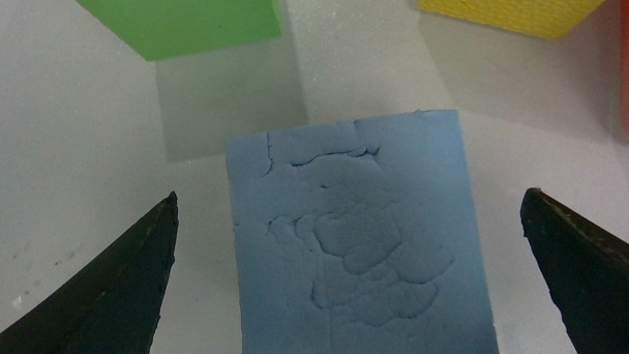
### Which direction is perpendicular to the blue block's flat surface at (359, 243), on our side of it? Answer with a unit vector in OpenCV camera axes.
[-0.05, -0.11, -0.99]

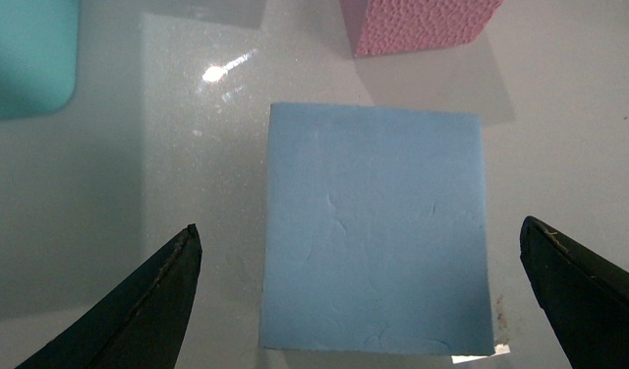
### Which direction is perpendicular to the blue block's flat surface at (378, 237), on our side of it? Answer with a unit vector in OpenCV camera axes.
[0.05, -0.23, -0.97]

